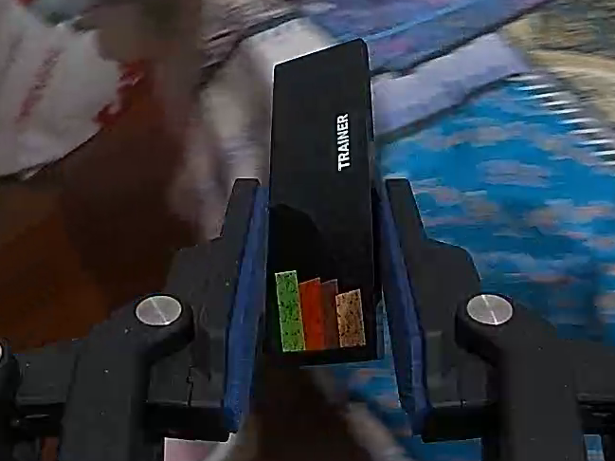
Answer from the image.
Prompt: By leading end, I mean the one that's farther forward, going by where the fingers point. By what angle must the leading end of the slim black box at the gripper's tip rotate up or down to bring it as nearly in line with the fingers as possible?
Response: Turn it 37 degrees down

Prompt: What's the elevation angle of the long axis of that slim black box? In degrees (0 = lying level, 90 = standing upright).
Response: 10 degrees

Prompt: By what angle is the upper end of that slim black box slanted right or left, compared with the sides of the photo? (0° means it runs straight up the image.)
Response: 0 degrees

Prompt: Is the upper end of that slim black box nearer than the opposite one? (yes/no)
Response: No

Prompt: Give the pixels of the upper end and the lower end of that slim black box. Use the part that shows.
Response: 323,40 and 325,362

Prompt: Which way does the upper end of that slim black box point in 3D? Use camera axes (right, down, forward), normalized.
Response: x=0.01, y=-0.93, z=0.36

